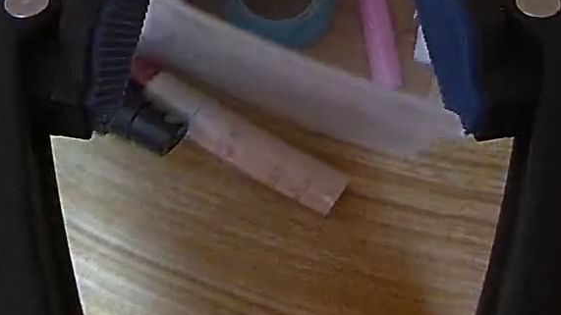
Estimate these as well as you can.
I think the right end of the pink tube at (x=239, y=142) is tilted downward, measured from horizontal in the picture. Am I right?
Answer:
Yes
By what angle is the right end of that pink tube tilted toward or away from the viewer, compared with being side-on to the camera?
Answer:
8 degrees toward
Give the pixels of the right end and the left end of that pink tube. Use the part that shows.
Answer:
(x=337, y=201) and (x=147, y=76)
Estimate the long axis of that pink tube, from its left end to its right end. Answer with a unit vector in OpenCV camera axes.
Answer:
(0.82, 0.56, -0.07)
